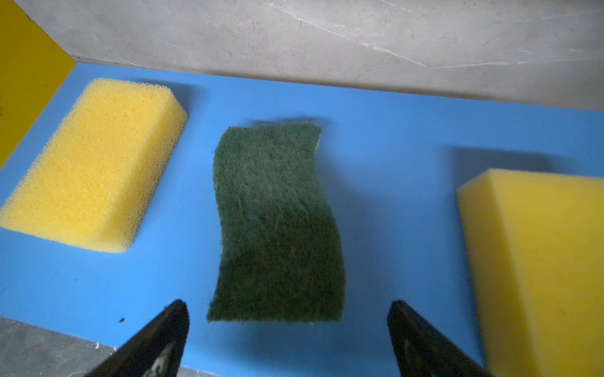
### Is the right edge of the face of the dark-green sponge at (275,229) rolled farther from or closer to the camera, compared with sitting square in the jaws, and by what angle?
closer by 4 deg

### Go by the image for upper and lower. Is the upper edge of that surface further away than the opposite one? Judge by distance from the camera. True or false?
true

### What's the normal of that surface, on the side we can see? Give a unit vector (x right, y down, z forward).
[0.00, -0.35, -0.94]

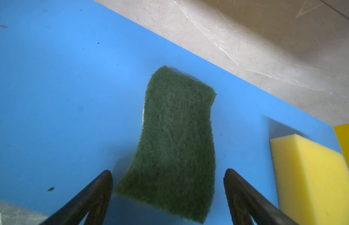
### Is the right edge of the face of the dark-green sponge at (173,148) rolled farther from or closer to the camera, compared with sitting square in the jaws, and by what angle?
farther by 16 deg

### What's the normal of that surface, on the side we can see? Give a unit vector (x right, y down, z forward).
[0.33, -0.36, -0.87]

